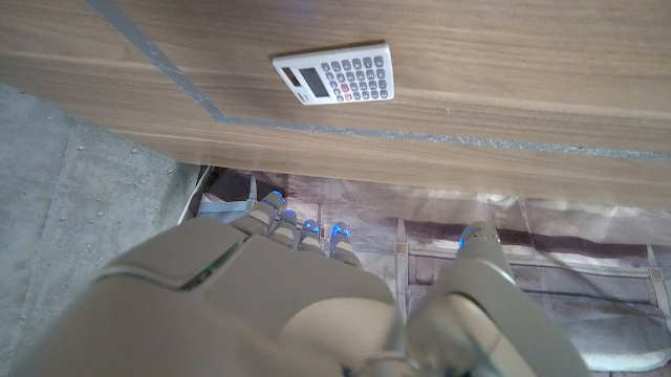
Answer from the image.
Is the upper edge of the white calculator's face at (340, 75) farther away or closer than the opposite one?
Closer.
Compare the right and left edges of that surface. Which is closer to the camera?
Right.
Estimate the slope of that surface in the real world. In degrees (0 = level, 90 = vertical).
2 degrees.
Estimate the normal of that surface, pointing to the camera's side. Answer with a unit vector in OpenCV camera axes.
(-0.11, 0.97, -0.22)
